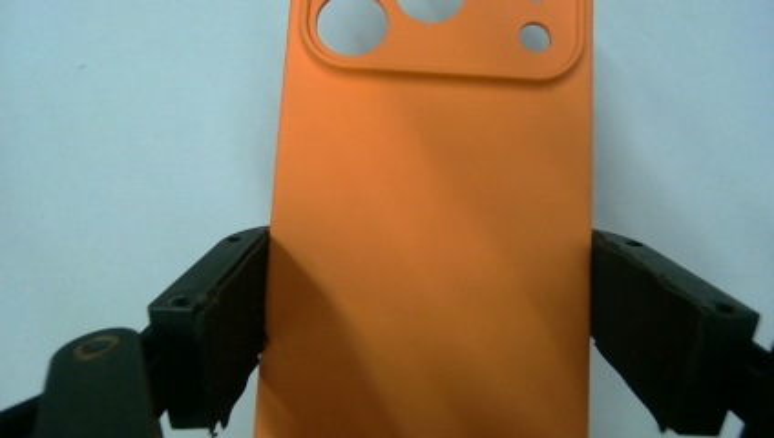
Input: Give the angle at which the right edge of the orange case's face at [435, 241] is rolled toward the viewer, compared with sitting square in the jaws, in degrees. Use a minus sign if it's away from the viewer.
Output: 0
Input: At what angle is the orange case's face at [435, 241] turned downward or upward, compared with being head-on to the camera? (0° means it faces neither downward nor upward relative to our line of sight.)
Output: 2 degrees up.
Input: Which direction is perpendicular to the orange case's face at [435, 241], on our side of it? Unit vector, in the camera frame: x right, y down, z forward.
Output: (0.00, -0.09, -1.00)
